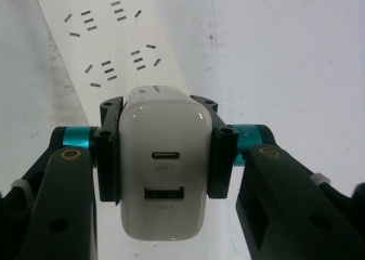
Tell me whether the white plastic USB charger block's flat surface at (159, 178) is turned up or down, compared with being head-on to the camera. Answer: down
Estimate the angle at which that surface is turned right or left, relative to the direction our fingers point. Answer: 0 deg
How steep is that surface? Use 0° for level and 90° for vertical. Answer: 20 deg
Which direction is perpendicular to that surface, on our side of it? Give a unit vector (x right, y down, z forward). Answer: [0.18, 0.30, -0.94]
